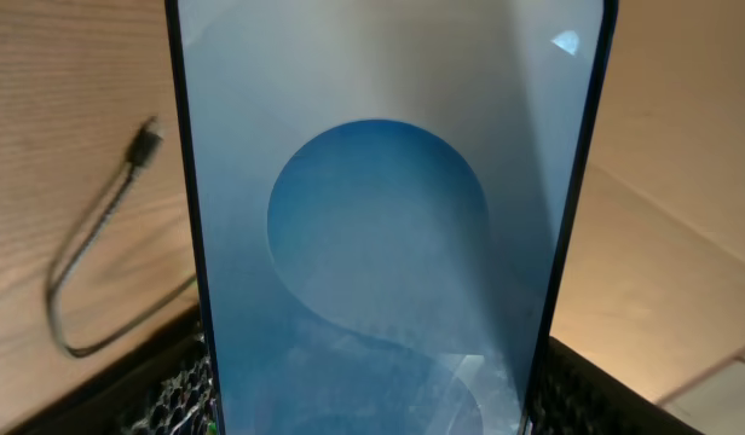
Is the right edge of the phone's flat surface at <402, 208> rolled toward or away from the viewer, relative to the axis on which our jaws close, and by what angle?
toward by 1°
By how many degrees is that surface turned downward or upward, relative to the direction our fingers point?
up by 7°
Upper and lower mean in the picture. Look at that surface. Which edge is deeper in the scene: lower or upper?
lower
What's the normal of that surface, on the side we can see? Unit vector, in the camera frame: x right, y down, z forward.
x=-0.03, y=0.33, z=-0.94
